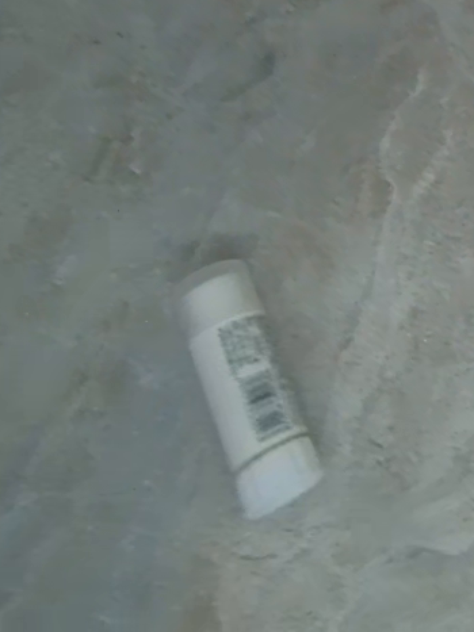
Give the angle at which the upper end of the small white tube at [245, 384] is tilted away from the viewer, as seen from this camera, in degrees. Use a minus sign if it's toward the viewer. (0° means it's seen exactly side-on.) 17
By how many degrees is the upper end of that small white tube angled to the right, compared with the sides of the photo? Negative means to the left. -18
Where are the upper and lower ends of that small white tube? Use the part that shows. [206, 266] and [285, 504]
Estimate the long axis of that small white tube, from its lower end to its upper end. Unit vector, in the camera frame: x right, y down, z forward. [-0.35, -0.87, 0.34]
